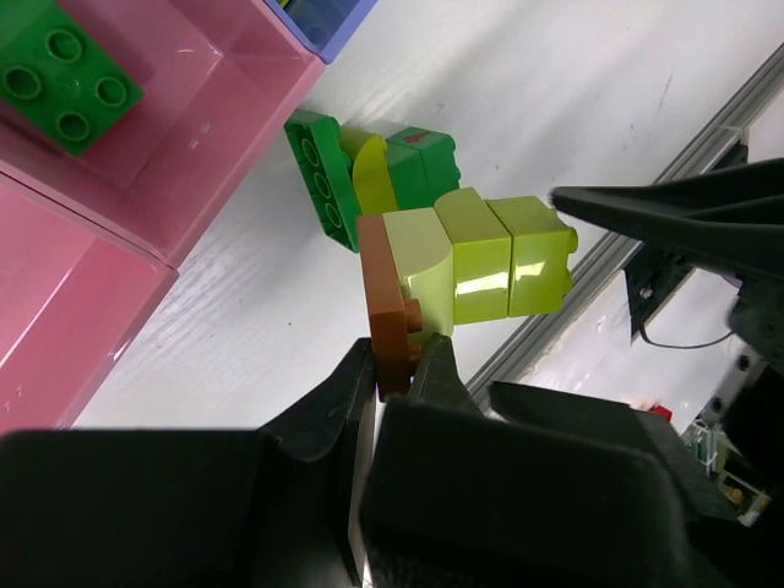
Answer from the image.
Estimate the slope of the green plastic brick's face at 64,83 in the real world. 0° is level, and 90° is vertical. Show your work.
Normal (right, down, forward): (0.57, 0.37, -0.74)
Up: (0.57, 0.37, -0.74)
Result: 0°
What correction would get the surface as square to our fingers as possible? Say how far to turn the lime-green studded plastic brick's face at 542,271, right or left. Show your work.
Normal (right, down, forward): (0.12, 0.47, -0.87)
Fingers: (0.01, -0.77, 0.64)
Result: Turn it 8° left
